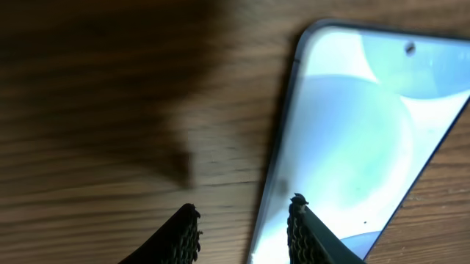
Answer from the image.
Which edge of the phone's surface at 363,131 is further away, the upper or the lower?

The lower edge.

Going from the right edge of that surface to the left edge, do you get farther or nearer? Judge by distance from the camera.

Nearer.

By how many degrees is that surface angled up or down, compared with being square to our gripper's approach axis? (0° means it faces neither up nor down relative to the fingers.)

Down by 3°.

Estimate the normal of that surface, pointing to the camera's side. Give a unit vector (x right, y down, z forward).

x=0.15, y=0.48, z=-0.87

